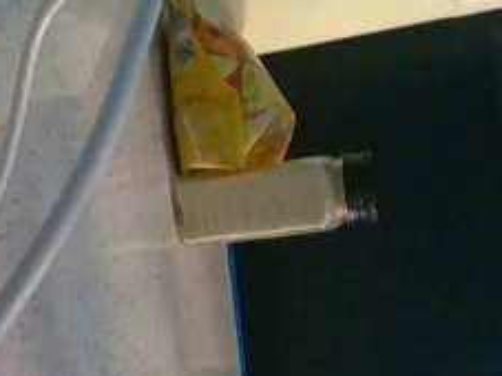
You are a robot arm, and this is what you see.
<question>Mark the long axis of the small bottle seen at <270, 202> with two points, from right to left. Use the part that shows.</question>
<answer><374, 187> and <175, 215></answer>
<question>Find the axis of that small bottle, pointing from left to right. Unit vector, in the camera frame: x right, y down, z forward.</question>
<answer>[0.97, -0.14, -0.18]</answer>
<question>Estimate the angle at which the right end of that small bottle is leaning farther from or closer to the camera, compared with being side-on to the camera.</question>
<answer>10 degrees closer</answer>
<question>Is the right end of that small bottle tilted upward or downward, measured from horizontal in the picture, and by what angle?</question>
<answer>8 degrees up</answer>
